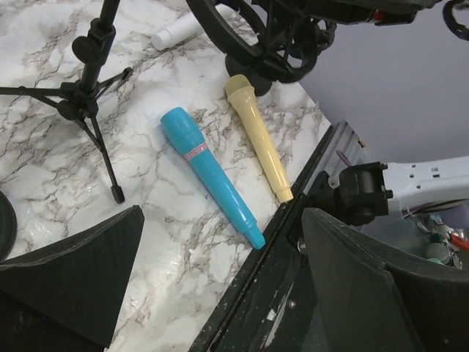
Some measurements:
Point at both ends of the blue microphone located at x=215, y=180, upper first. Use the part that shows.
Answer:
x=167, y=112 and x=262, y=247
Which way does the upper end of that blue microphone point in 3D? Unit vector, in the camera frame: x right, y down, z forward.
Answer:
x=-0.56, y=-0.82, z=-0.15
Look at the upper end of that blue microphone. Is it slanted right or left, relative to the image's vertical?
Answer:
left
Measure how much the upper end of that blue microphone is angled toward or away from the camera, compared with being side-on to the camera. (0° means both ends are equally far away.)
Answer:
8 deg toward
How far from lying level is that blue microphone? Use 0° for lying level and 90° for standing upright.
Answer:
5 deg
